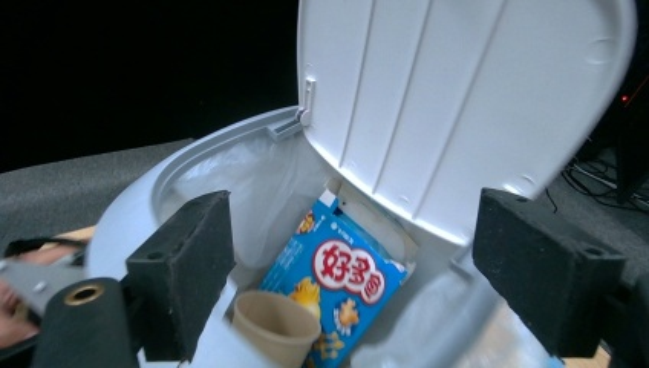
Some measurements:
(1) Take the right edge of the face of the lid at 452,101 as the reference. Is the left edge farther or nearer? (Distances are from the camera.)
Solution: farther
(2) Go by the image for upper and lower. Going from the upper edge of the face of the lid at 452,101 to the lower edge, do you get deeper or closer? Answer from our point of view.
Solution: deeper
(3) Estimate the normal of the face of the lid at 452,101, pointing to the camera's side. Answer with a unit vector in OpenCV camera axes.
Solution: (-0.74, 0.34, -0.58)
